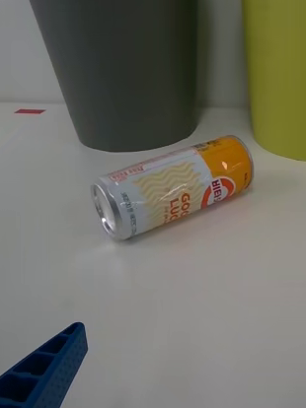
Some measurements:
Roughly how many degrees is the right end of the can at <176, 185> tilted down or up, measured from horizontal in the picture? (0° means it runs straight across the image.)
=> Up by 21 degrees.
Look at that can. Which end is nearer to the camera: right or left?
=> Left.
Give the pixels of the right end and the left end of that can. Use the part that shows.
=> <251, 157> and <98, 215>
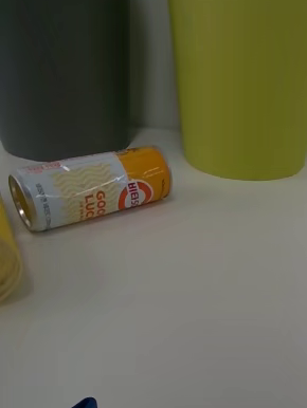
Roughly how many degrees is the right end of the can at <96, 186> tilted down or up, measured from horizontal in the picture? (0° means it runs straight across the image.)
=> Up by 13 degrees.
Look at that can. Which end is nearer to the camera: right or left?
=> Left.
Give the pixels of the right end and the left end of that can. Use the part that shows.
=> <170, 170> and <15, 205>
